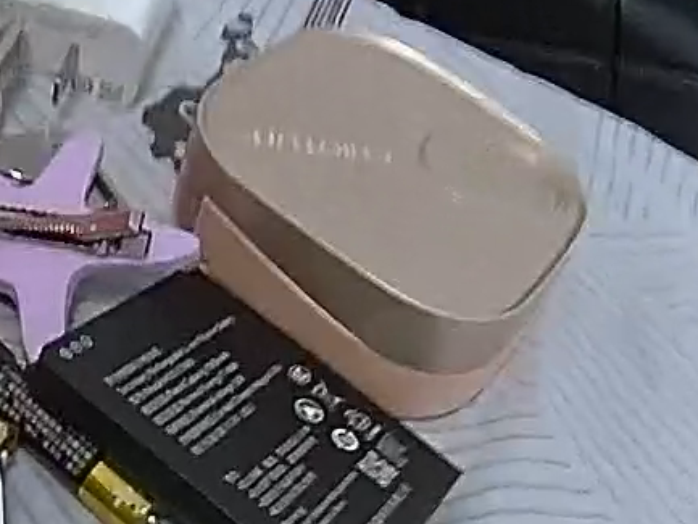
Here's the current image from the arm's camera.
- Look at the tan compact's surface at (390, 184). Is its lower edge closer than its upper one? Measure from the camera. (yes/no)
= Yes.
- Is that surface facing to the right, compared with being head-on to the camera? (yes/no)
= Yes.
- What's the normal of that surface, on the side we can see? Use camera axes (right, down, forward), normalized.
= x=0.32, y=-0.69, z=-0.64
